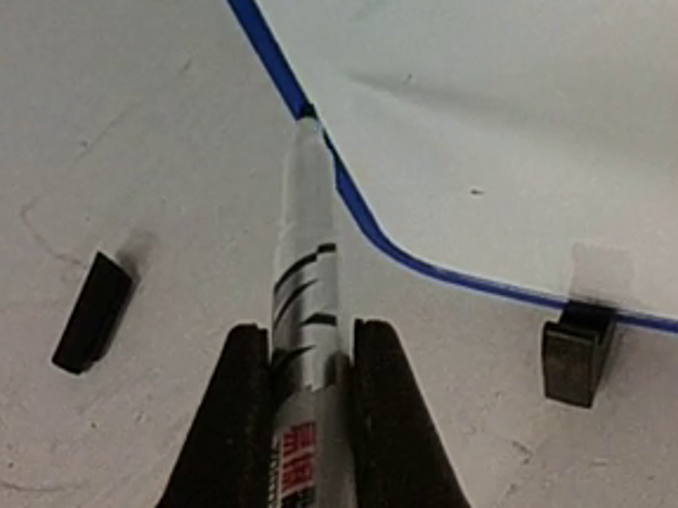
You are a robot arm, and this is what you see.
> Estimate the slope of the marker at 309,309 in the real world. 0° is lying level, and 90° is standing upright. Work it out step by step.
Ends: upper 310,112; lower 308,507
Axis, lower to upper (right, down, forward): (-0.03, -0.64, 0.77)
Up: (-0.35, -0.26, -0.90)
Result: 31 deg
